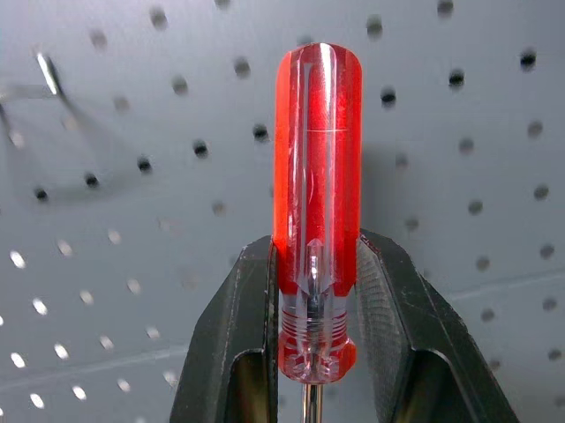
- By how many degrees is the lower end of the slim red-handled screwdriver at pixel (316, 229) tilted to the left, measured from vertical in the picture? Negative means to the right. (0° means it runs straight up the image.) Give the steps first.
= Ends: lower (312, 422); upper (318, 43)
Result: 1
